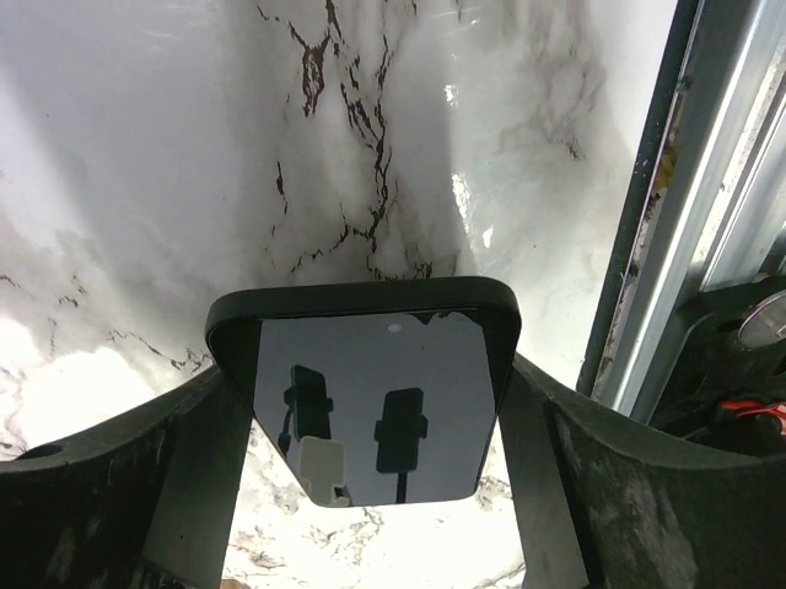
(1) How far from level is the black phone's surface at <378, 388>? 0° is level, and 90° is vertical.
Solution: 11°
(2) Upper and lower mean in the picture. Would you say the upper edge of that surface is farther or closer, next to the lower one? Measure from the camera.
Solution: Closer
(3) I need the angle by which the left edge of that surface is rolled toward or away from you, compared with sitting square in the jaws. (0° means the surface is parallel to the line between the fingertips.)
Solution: 2° toward me
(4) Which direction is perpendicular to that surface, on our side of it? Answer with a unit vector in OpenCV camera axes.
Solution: (0.03, 0.73, -0.68)
